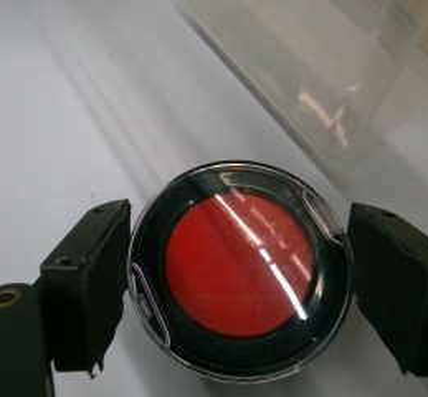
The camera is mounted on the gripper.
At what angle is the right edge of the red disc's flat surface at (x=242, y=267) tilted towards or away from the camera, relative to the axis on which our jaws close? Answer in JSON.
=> {"direction": "towards", "degrees": 3}
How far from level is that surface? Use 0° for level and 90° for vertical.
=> 2°
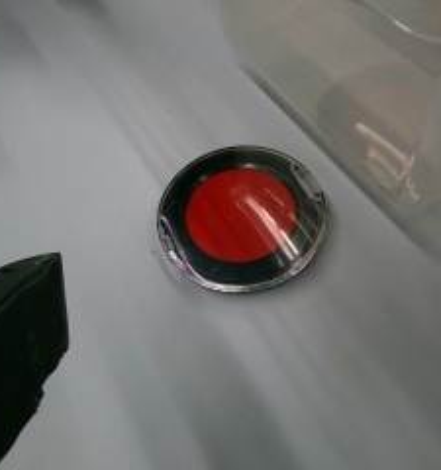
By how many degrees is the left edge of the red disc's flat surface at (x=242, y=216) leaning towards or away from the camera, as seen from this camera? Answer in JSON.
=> {"direction": "away", "degrees": 5}
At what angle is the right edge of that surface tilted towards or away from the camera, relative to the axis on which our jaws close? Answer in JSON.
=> {"direction": "towards", "degrees": 6}
